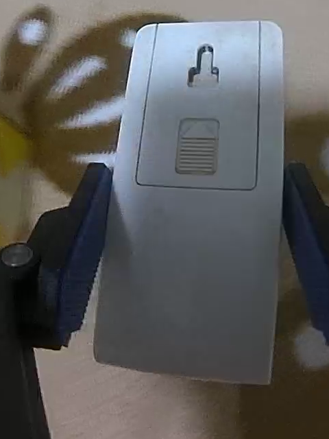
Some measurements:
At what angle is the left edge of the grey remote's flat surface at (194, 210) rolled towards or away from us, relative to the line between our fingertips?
8 deg away.
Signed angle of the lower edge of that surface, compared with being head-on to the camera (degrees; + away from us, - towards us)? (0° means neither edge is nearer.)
-6
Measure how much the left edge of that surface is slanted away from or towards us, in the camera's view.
8 deg away.
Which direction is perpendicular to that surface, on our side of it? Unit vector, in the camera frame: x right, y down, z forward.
[-0.20, -0.09, -0.98]
